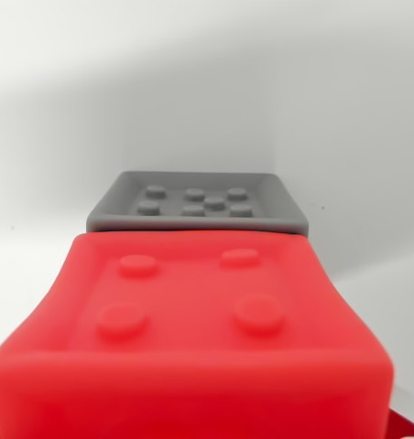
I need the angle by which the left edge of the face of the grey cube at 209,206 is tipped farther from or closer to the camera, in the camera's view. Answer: 2 deg farther from the camera
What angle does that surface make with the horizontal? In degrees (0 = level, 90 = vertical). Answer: 89 deg
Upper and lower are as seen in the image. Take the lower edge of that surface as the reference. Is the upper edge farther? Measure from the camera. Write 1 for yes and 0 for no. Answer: 1
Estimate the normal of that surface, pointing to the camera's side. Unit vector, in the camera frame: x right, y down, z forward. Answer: x=-0.01, y=-0.96, z=-0.28
